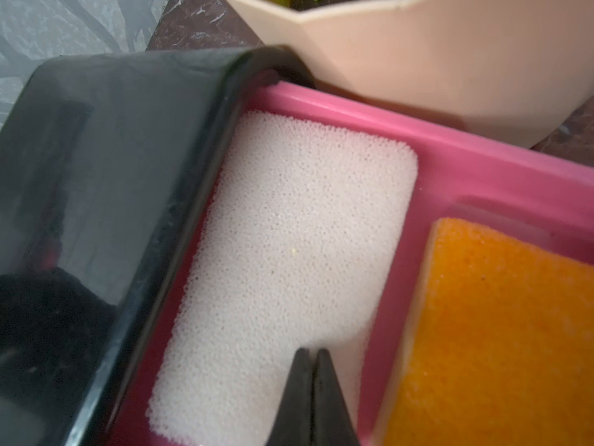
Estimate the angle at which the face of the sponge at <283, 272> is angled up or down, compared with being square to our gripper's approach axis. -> 39 degrees up
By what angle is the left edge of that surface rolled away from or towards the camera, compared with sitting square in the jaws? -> 4 degrees away
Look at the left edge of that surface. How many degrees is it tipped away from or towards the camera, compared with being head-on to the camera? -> 10 degrees away
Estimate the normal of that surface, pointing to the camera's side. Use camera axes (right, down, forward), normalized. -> (-0.12, -0.16, -0.98)
